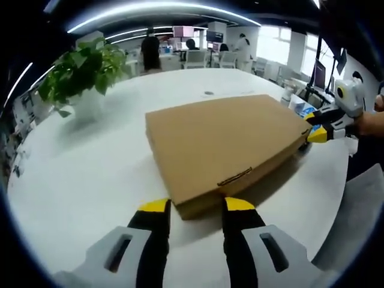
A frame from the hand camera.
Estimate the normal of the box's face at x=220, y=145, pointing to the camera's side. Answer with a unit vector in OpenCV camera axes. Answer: (0.00, -0.71, -0.71)
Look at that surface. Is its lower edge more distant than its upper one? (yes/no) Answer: No
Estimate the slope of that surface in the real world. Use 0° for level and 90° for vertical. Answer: 1°
